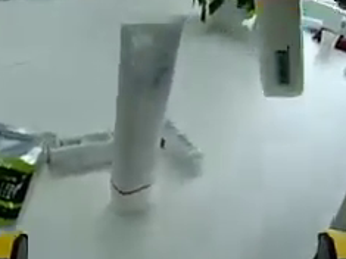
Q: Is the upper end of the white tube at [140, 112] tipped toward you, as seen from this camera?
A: Yes
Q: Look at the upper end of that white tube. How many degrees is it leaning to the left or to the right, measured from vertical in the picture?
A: 8° right
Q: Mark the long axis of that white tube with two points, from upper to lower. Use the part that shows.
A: [155, 13] and [127, 210]
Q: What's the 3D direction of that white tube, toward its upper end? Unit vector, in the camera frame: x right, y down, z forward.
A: (0.17, -0.84, -0.52)
